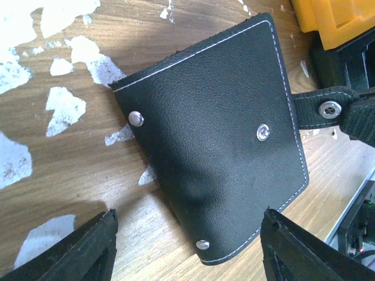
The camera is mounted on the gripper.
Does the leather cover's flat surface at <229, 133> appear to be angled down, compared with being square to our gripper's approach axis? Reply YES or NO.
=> NO
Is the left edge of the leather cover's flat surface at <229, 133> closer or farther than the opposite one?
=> closer
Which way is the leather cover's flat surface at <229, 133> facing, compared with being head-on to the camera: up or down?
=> down
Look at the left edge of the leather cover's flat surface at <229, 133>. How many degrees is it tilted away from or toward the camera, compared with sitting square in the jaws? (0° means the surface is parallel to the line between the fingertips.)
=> 27 deg toward
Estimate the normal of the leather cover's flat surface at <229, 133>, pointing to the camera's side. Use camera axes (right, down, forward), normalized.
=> (0.45, 0.18, -0.87)
